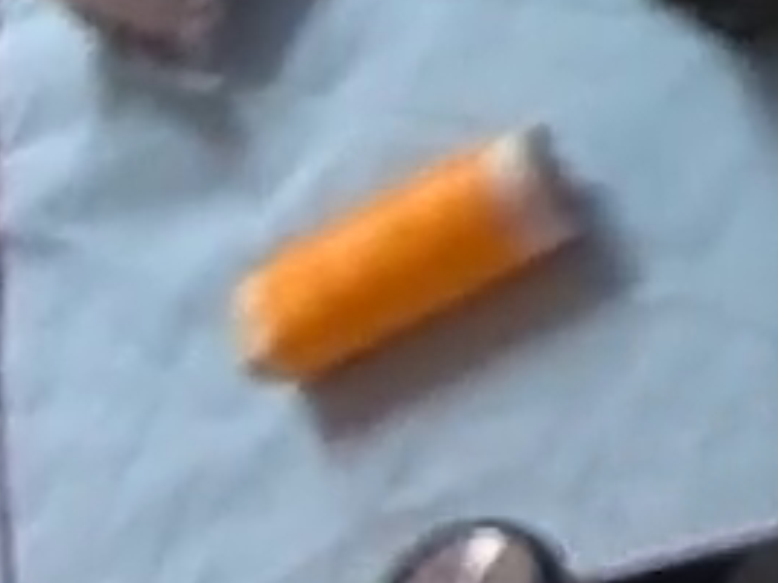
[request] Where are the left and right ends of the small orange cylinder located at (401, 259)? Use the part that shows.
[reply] (240, 343) and (563, 175)
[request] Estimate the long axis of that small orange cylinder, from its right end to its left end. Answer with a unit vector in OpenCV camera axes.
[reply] [-0.81, 0.42, 0.41]
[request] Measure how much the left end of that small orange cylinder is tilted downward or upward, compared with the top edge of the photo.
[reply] Down by 28°.
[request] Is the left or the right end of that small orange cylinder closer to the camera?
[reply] Right.
